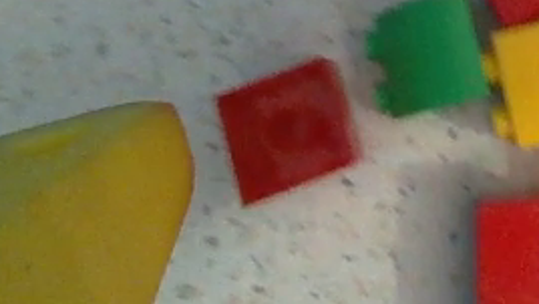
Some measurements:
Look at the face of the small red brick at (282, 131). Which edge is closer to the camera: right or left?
right

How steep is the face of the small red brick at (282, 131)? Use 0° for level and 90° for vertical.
1°

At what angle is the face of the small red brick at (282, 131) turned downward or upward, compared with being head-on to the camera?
0°

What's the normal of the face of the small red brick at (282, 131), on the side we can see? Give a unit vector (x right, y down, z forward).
x=-0.27, y=0.02, z=-0.96

